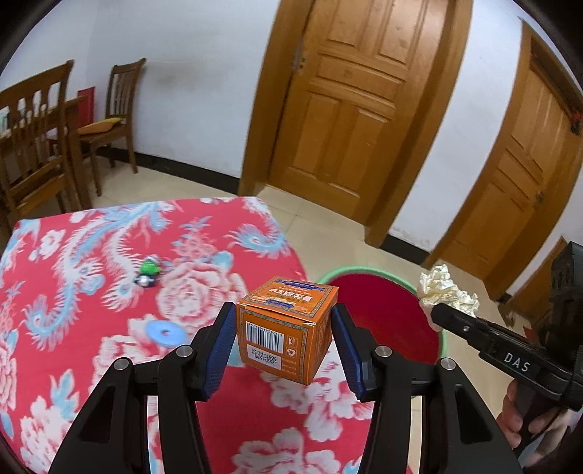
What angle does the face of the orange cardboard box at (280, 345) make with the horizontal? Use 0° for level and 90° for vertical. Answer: 69°
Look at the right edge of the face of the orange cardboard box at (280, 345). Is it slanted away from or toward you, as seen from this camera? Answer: toward
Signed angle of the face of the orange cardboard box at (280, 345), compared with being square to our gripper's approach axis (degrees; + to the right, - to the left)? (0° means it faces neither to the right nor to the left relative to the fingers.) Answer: -23
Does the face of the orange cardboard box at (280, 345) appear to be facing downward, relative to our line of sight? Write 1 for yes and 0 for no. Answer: 1
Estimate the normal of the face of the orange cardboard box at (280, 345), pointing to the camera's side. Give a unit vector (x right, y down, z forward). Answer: x=-0.36, y=0.15, z=-0.92
